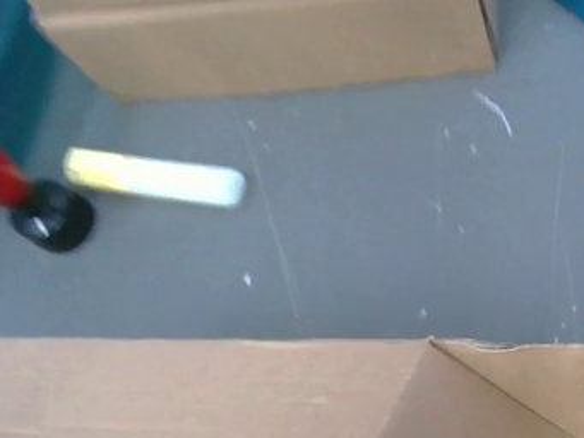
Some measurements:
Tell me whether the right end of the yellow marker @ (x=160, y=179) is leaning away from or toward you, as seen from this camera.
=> toward
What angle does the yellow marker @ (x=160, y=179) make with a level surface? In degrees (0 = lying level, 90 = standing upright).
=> 4 degrees
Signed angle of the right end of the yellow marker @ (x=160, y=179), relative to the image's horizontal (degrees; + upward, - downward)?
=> -8
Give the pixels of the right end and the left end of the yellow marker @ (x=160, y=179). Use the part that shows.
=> (x=245, y=191) and (x=64, y=166)
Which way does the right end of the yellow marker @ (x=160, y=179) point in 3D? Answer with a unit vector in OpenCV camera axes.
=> x=0.88, y=0.09, z=-0.47
